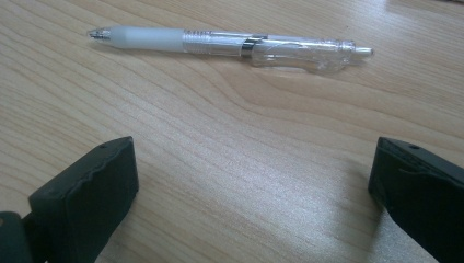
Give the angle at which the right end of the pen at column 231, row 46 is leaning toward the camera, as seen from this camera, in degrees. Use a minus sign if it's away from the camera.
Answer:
5
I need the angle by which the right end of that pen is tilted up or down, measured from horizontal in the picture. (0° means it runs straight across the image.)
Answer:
down by 6°
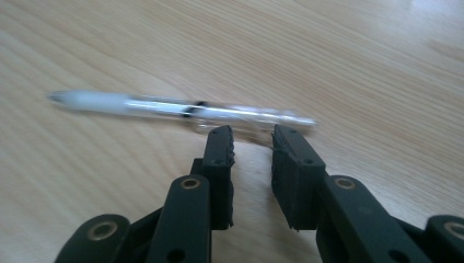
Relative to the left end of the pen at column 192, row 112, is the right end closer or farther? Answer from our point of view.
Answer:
closer
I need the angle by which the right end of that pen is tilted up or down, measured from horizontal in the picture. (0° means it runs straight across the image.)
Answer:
down by 6°
